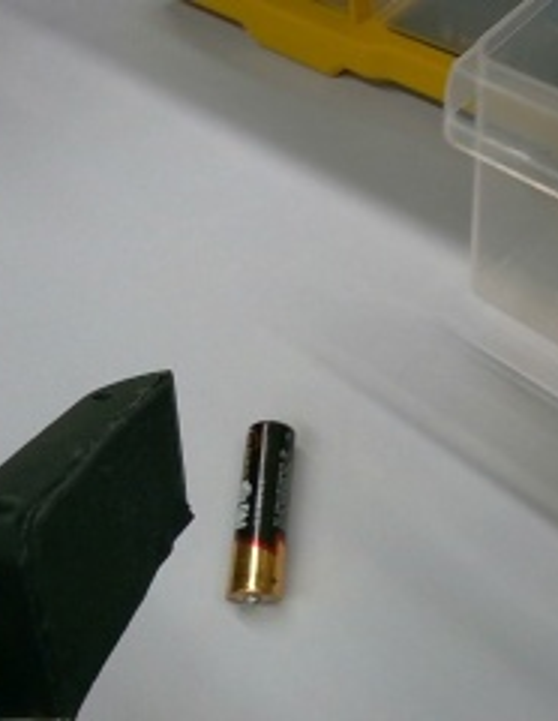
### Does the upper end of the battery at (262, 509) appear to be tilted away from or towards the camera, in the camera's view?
Away from the camera

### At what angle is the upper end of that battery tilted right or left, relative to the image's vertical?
Right by 6 degrees

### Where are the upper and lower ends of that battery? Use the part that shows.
(272, 421) and (252, 602)

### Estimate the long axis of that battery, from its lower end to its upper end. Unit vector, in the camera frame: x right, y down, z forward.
(0.09, -0.86, 0.51)

